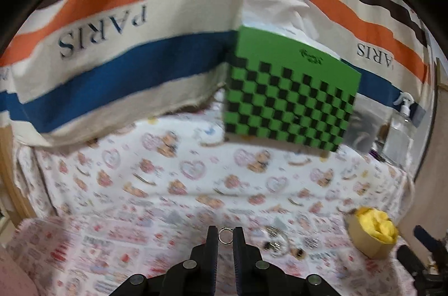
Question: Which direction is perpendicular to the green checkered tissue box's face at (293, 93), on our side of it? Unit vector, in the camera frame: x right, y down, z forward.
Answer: x=0.05, y=0.42, z=-0.91

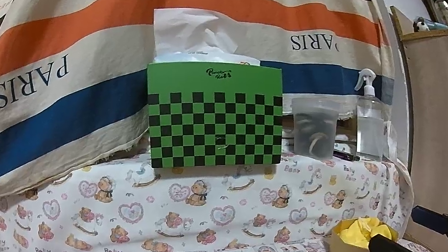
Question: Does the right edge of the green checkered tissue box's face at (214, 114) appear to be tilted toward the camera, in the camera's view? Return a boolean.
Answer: False

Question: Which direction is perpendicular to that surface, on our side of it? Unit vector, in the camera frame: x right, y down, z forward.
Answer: x=0.24, y=0.05, z=-0.97

